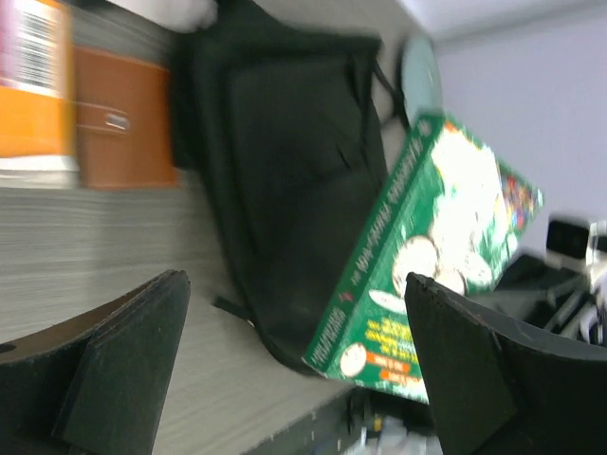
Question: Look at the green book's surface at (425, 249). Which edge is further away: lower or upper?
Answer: Lower.

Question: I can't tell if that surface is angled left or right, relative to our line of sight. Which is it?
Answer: Right.

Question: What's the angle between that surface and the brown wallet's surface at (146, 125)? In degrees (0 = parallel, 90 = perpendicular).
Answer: 27°.

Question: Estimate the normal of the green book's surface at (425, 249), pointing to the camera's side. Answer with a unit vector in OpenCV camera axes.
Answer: x=0.41, y=0.18, z=-0.89

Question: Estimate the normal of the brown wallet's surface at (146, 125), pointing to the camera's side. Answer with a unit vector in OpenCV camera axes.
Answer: x=0.77, y=0.05, z=-0.63

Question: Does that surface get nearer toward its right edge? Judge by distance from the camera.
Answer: Nope.

